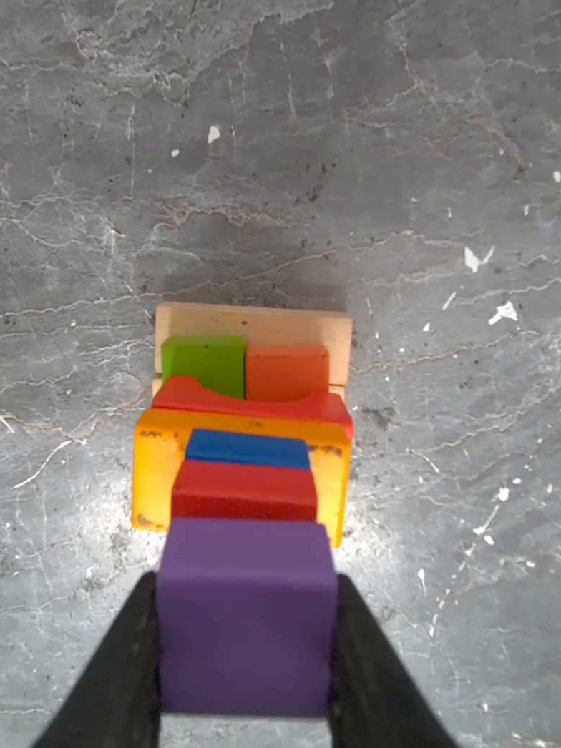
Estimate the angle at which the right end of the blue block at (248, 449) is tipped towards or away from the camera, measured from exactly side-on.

4 degrees towards the camera.

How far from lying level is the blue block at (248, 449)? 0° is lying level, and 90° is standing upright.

3 degrees.

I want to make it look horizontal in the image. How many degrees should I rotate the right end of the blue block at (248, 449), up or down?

Turn it 6 degrees up.

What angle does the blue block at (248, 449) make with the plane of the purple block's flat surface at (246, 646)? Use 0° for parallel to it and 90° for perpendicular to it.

7 degrees.

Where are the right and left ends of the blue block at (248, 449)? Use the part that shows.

(310, 456) and (186, 442)

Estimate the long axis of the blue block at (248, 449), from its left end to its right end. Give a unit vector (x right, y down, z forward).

(1.00, 0.08, -0.01)

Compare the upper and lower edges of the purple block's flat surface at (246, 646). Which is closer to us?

The upper edge.

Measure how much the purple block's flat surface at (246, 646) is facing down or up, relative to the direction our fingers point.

17 degrees up.

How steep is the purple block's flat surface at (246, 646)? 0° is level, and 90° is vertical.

3 degrees.

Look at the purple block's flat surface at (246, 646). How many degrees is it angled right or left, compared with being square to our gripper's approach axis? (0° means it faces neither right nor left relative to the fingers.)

0 degrees.

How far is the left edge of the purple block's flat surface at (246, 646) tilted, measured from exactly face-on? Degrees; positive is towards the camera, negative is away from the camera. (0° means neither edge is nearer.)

1

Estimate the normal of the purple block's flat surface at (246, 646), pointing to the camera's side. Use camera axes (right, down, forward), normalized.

(0.08, 0.28, -0.96)

